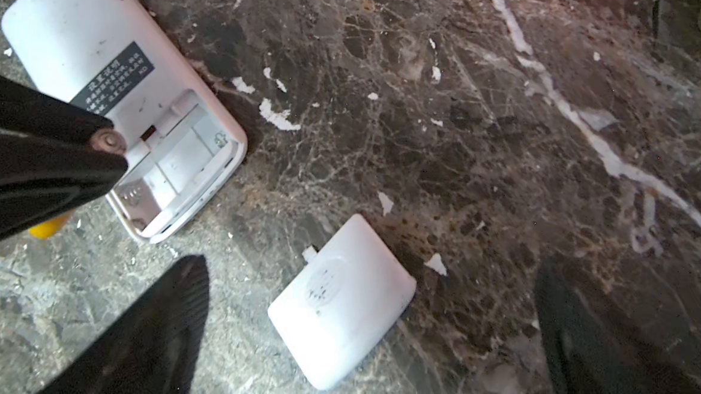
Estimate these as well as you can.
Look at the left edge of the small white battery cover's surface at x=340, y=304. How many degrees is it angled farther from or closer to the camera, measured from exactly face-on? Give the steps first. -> Normal (right, down, forward): x=-0.21, y=-0.04, z=-0.98
Result: Farther by 13 deg.
